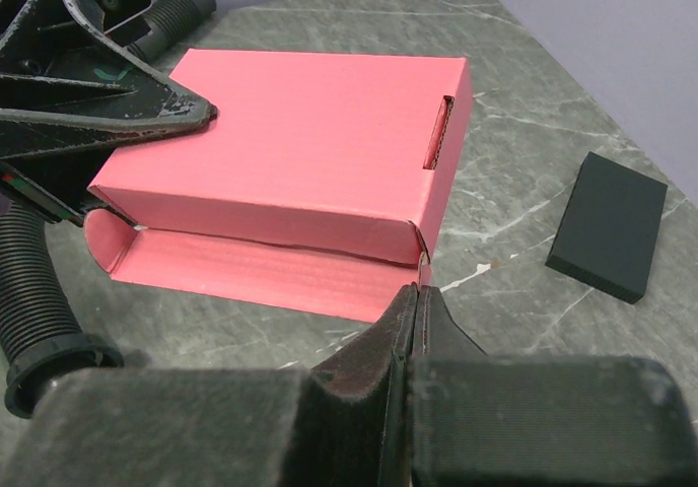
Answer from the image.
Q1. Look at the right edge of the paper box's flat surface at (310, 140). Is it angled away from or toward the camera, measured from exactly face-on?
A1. Toward

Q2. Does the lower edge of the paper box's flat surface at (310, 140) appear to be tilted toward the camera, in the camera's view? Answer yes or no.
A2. Yes

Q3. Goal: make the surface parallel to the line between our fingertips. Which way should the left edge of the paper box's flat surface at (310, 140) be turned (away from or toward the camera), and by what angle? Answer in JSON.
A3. {"turn": "toward", "degrees": 7}

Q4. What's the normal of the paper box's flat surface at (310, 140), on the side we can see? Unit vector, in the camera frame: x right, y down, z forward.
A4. (-0.30, -0.46, -0.84)

